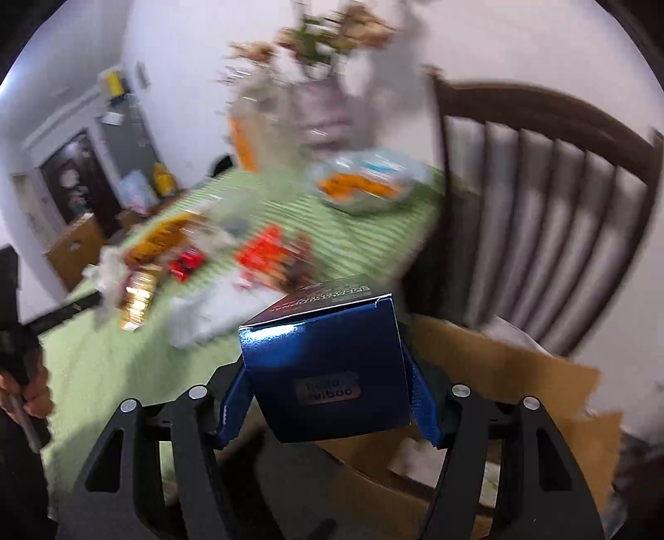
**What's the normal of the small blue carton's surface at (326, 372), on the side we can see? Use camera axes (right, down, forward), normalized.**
x=-0.04, y=0.02, z=-1.00

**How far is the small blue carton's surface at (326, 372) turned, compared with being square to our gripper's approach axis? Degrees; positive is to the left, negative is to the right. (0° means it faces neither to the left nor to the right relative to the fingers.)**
3

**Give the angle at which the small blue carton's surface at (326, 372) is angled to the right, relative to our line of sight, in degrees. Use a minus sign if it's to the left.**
-4

